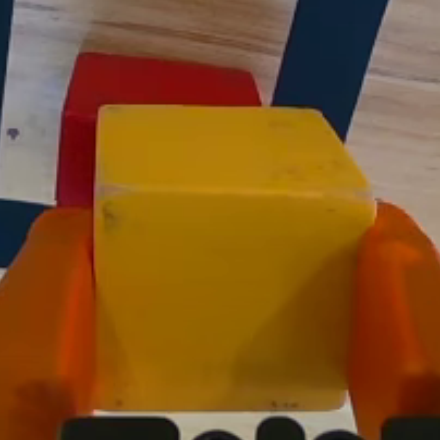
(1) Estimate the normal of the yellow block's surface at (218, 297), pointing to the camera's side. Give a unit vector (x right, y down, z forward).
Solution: x=0.10, y=0.50, z=-0.86
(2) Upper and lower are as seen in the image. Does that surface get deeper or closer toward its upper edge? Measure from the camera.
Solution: Closer
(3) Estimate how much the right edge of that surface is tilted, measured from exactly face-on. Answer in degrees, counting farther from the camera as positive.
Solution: 7
